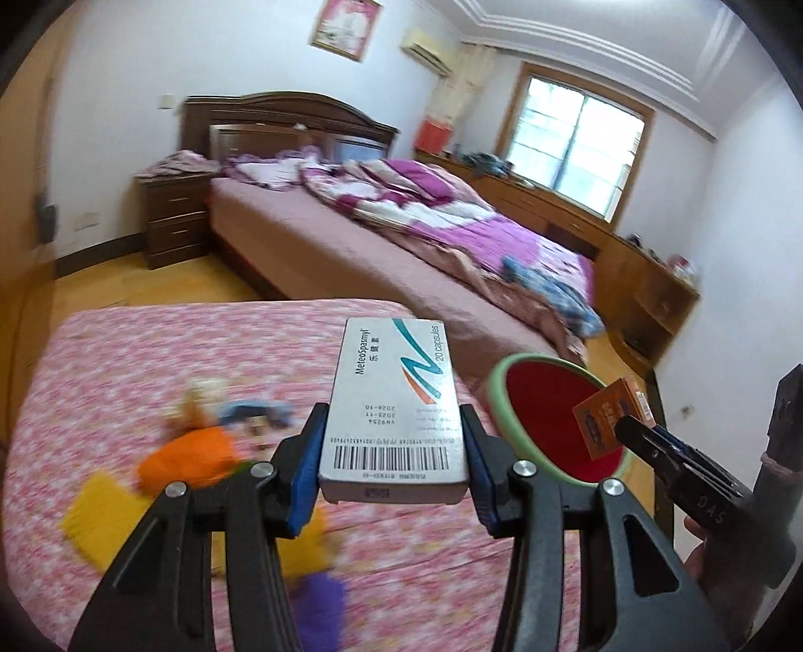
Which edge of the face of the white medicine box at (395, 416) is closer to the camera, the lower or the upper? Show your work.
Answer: Normal (right, down, forward): [0.05, -0.77, -0.63]
Result: The lower edge.
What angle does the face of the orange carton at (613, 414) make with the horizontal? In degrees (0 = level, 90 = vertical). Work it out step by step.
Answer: Normal (right, down, forward): [-0.88, -0.01, -0.47]
Up: [0.26, -0.80, -0.55]
Result: 88 degrees.
